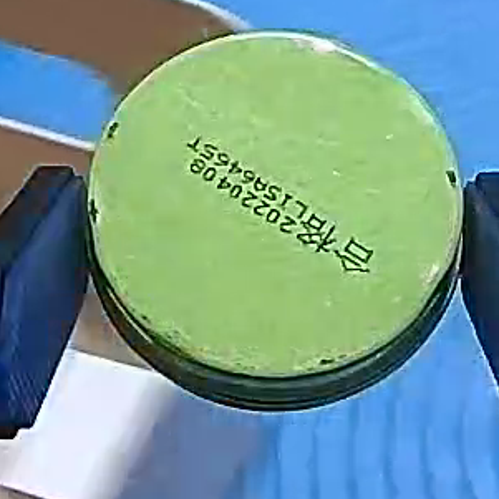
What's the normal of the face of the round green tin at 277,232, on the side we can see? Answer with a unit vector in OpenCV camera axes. (-0.03, -0.40, -0.92)
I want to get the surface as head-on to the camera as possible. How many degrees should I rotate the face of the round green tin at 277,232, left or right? turn it 1 degree right
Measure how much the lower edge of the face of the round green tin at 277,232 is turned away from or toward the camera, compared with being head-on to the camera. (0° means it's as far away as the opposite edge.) 24 degrees toward
